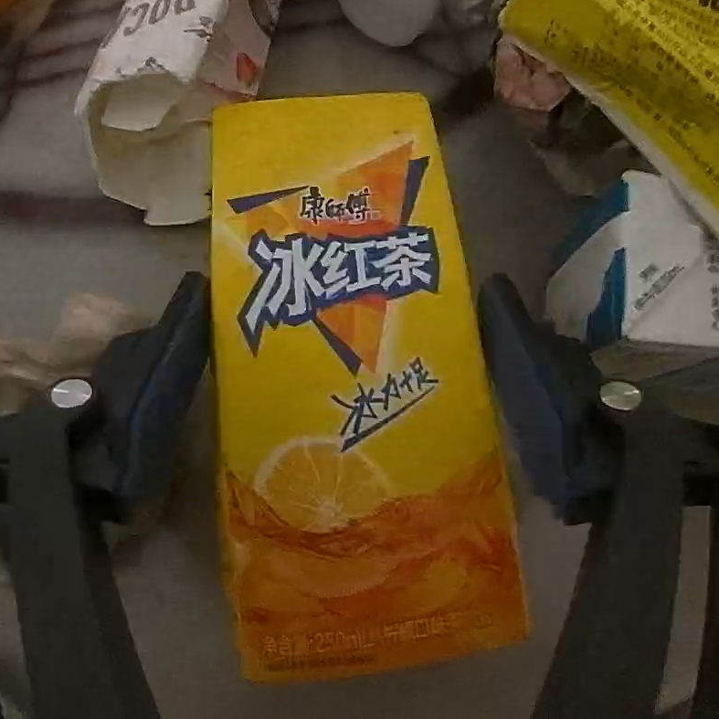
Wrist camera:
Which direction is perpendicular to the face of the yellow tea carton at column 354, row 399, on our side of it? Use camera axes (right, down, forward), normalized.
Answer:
(0.04, -0.22, -0.98)
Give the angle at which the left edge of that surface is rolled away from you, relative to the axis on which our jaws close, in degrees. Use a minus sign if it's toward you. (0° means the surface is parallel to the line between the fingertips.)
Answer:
0
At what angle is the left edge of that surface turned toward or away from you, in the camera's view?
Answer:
2° toward
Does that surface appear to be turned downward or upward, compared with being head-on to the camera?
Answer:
Up
